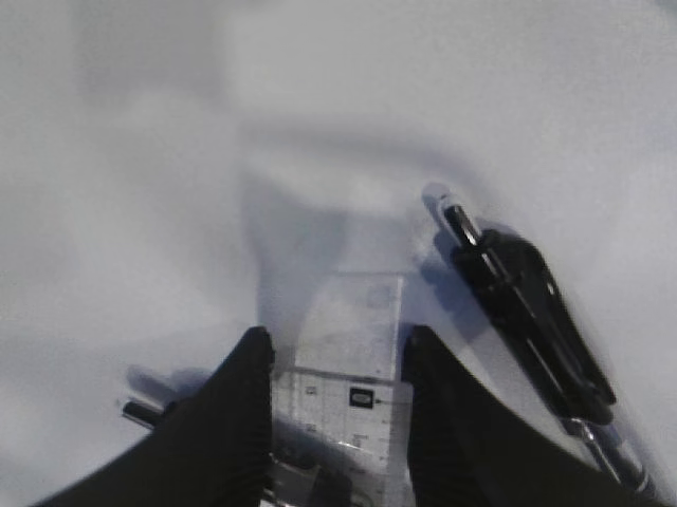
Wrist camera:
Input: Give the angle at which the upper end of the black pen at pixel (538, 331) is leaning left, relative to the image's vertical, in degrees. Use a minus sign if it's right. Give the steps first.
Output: Ends: upper (452, 193); lower (642, 502)
Result: 32
